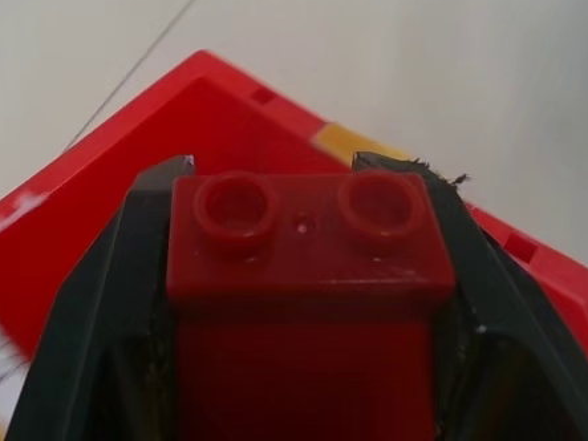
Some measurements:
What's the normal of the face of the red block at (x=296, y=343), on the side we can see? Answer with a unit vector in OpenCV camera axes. x=0.13, y=0.50, z=-0.85
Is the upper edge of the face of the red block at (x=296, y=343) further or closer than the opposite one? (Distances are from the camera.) closer
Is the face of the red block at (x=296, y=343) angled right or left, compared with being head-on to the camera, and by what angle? right by 10 deg
